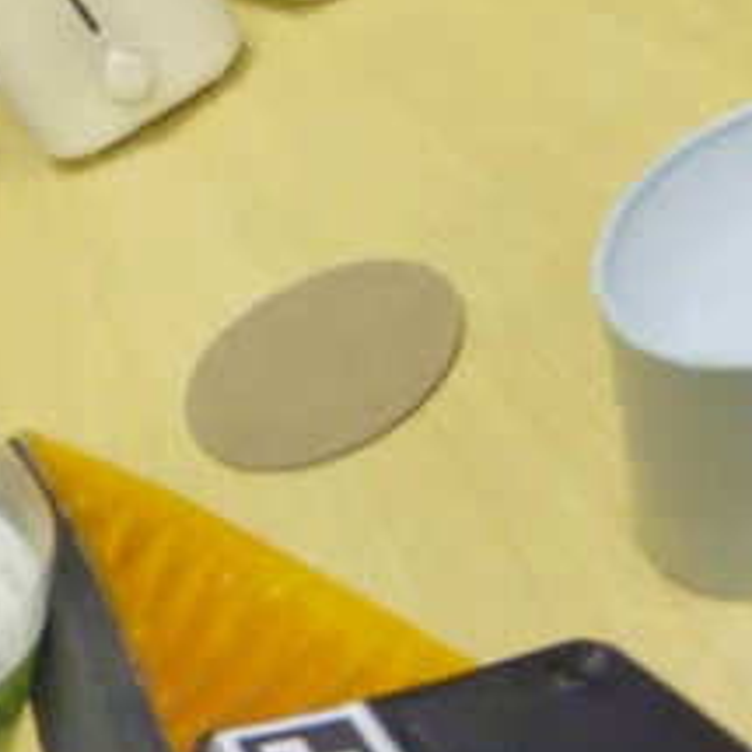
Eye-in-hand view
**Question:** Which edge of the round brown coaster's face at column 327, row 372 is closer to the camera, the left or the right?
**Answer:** The right edge

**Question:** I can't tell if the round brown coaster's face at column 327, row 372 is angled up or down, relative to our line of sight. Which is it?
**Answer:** Up

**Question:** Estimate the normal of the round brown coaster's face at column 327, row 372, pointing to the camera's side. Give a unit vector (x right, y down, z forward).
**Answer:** (-0.36, -0.68, -0.64)

